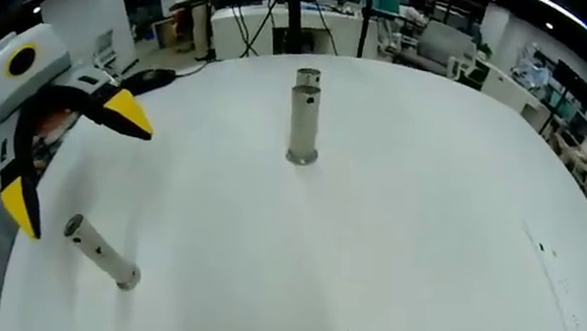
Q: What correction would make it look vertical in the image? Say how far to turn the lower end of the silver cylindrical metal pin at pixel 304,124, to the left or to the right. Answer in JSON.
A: {"turn": "right", "degrees": 5}
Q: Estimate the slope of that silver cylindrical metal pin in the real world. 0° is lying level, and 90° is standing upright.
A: 90°
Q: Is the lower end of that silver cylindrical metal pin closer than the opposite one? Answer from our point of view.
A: no
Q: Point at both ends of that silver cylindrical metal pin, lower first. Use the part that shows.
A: 300,163 and 307,86
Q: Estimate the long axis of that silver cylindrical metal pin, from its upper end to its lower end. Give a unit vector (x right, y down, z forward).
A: [-0.04, 0.78, 0.63]
